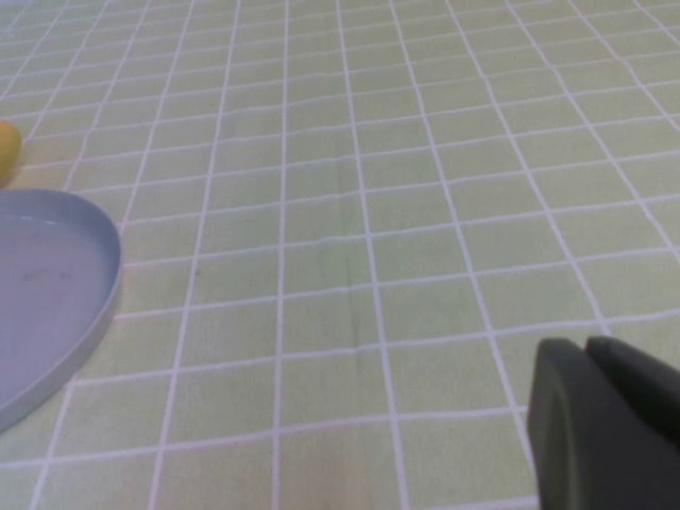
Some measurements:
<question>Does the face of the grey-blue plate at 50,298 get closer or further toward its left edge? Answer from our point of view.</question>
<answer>Further.</answer>
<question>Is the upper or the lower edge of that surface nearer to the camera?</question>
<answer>The lower edge.</answer>
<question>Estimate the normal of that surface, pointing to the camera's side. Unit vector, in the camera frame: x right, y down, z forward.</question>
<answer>x=-0.11, y=-0.74, z=-0.67</answer>
